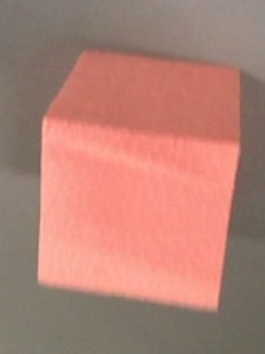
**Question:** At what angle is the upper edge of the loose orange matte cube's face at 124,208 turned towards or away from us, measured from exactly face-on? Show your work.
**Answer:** Normal (right, down, forward): (-0.13, 0.49, -0.86)
Result: 32 deg towards us

